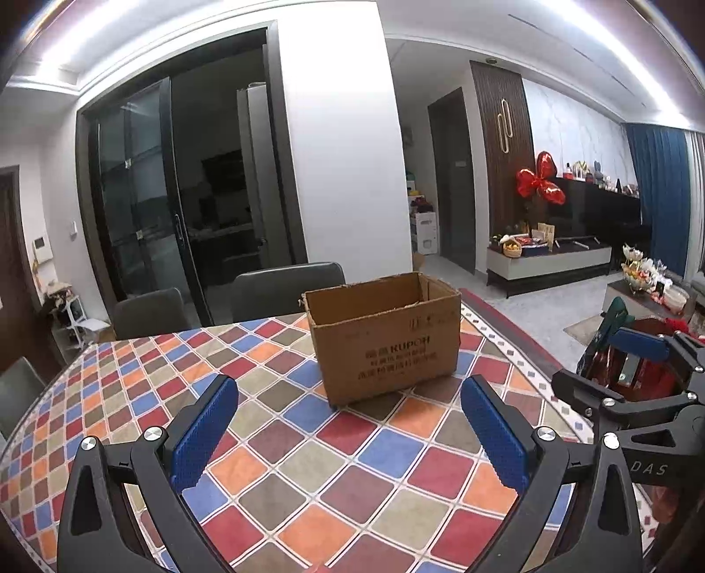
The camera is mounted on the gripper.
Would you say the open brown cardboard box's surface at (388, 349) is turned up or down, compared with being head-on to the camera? down
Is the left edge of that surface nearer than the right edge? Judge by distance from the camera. yep
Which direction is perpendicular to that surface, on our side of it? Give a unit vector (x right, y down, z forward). [0.23, 0.30, -0.92]
